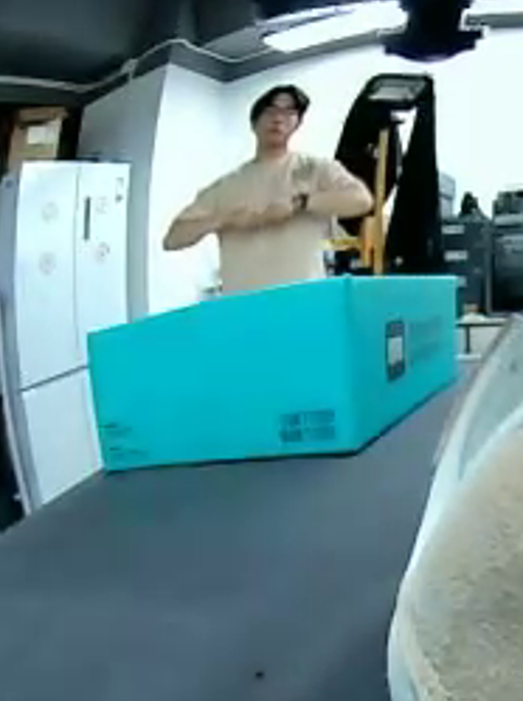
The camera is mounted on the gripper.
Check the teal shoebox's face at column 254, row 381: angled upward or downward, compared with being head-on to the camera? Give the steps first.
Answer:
Normal (right, down, forward): (-0.52, 0.13, -0.85)
Result: Down.
